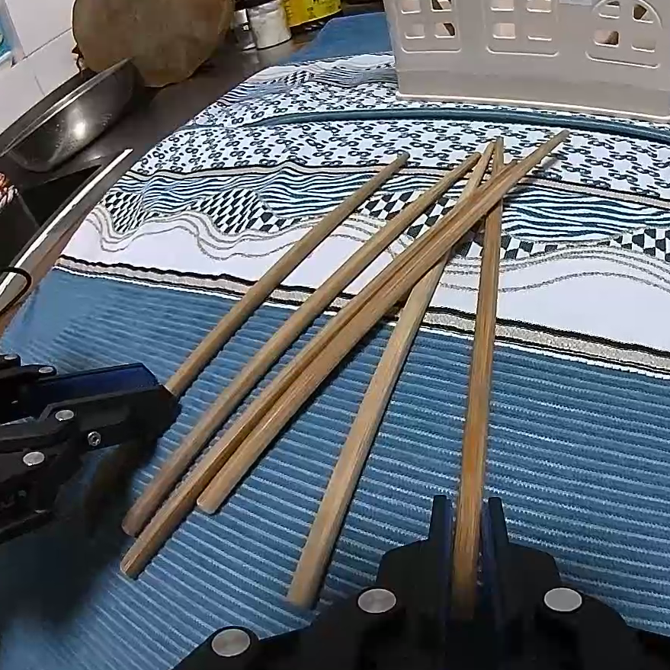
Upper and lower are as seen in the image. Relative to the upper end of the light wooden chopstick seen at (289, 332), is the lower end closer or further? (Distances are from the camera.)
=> closer
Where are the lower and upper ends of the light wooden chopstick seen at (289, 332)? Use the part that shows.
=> (126, 532) and (478, 155)
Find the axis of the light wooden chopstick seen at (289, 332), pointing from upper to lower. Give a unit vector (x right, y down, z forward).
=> (-0.63, 0.69, -0.35)
